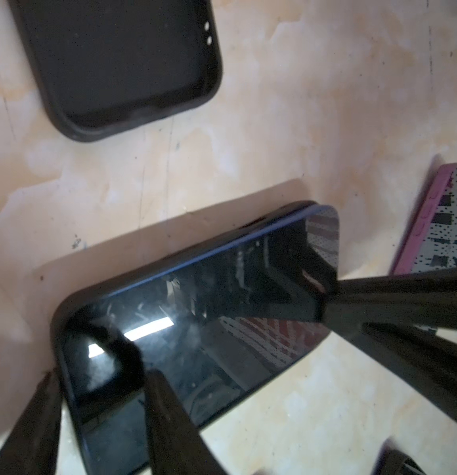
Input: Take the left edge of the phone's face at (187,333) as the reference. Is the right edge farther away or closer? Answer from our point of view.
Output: farther away
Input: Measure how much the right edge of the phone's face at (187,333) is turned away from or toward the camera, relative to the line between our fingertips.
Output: away by 22 degrees
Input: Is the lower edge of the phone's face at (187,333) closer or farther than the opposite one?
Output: farther
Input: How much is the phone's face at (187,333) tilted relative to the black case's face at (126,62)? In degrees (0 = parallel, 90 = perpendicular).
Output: 1 degree
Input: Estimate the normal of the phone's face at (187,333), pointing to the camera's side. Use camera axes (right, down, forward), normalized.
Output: [0.74, 0.08, -0.67]
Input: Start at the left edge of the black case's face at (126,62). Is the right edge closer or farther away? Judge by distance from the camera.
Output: farther away
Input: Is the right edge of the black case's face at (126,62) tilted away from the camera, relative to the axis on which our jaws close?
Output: yes
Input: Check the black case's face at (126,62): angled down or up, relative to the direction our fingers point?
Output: up
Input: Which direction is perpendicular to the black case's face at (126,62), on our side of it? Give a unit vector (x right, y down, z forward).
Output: [0.74, 0.07, -0.67]
